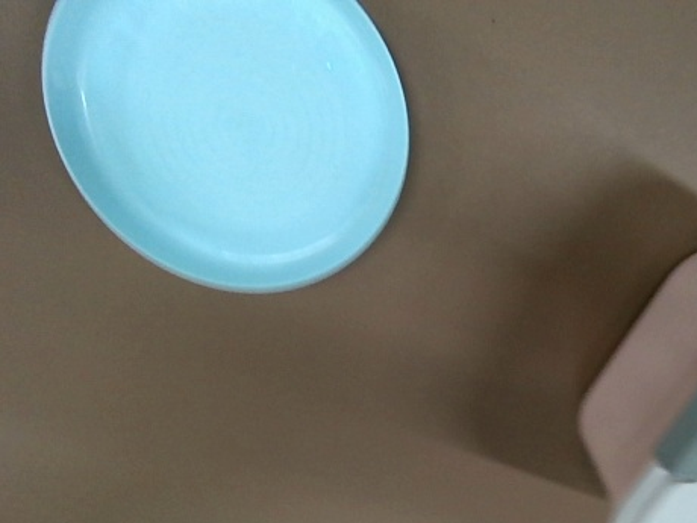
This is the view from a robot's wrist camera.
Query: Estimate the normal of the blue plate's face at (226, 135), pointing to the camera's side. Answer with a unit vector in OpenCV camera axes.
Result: x=0.00, y=0.30, z=-0.95
